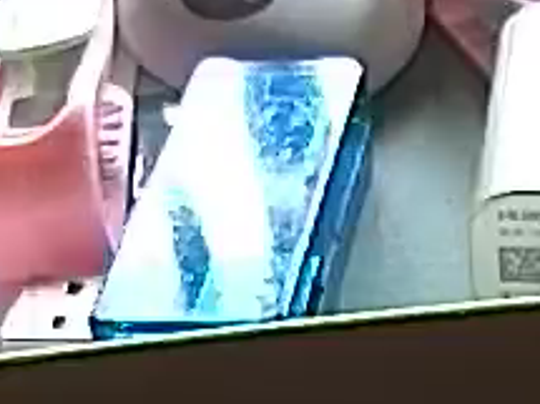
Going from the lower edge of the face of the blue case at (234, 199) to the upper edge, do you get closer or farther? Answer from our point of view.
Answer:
Farther
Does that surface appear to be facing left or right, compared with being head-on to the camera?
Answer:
Left
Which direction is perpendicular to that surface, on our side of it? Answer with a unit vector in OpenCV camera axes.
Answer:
(-0.11, -0.78, -0.61)
